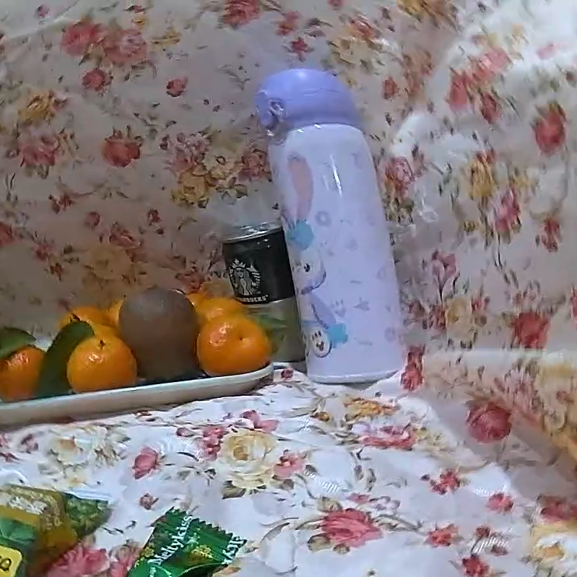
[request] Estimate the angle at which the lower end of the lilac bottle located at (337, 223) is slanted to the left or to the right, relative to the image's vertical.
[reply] Right by 11°.
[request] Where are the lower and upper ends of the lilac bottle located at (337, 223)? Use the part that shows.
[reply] (359, 384) and (299, 67)
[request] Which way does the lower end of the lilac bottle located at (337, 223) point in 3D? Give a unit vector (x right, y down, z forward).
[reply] [0.14, 0.99, -0.04]
